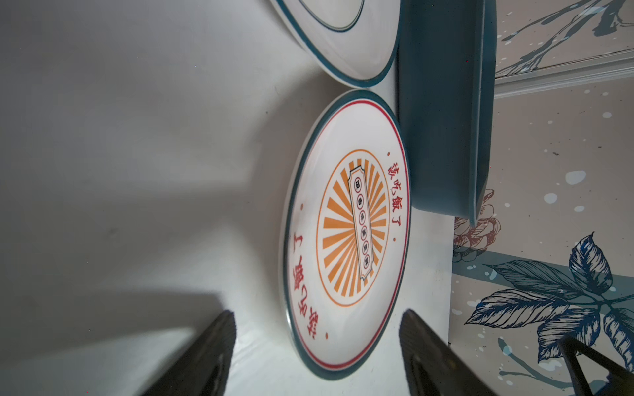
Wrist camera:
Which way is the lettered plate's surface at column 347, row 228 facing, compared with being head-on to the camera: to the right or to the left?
right
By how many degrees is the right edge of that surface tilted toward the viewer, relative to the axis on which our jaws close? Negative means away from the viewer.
-50
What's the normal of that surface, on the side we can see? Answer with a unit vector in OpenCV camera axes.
x=0.77, y=0.07, z=-0.63
